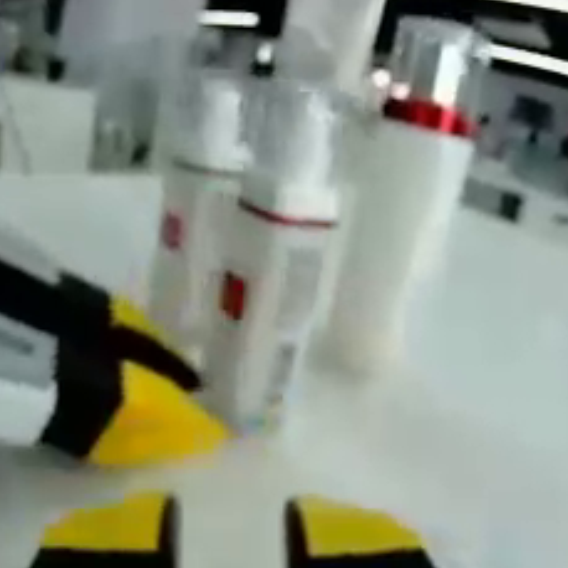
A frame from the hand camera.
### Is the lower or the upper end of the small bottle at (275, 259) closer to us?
the upper end

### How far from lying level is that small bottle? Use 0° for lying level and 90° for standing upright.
84°

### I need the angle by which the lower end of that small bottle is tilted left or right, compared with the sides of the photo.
10° left

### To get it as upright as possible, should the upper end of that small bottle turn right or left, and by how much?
turn it 2° right

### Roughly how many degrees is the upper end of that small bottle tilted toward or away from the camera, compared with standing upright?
6° away from the camera

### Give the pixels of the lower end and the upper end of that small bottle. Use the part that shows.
(243, 431) and (305, 87)

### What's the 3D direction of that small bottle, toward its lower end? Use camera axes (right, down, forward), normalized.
x=-0.18, y=0.95, z=0.25

